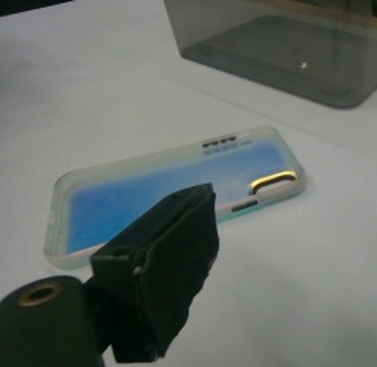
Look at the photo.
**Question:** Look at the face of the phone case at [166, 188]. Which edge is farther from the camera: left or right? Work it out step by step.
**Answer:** Normal (right, down, forward): x=-0.26, y=-0.73, z=-0.63
Result: Left.

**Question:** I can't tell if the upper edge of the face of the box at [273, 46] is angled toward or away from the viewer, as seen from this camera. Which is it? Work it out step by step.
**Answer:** Normal (right, down, forward): x=-0.72, y=0.58, z=-0.38
Result: Toward.

